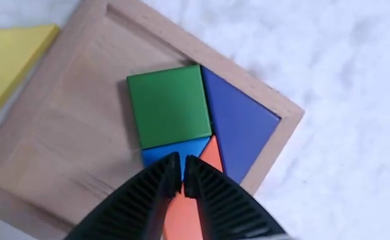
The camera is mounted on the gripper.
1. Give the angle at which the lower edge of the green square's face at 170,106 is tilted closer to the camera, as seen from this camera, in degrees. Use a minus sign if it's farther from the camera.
5
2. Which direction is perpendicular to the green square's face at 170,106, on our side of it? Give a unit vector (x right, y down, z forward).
x=0.06, y=-0.04, z=-1.00
